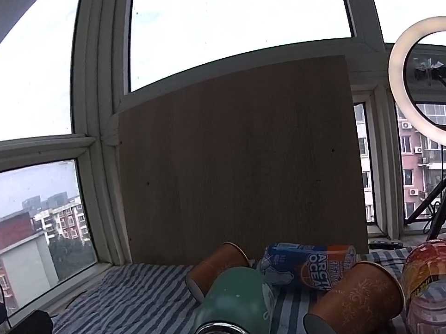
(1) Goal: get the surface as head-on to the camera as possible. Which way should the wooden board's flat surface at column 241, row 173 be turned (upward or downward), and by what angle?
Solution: Turn it down by 4°
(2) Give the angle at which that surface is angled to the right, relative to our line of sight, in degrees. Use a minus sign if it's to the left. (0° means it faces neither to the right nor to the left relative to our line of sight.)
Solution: -20
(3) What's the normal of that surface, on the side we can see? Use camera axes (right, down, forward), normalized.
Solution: x=-0.39, y=-0.08, z=-0.92
